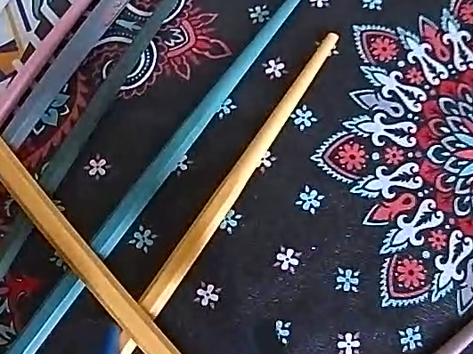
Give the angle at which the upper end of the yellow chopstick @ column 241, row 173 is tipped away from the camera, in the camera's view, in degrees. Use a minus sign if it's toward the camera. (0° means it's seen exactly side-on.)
15
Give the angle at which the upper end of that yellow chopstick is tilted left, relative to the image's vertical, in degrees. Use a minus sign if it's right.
-34
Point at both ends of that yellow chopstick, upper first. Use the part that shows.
column 335, row 33 and column 144, row 311
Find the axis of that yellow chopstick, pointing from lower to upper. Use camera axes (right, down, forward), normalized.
(0.55, -0.80, 0.22)
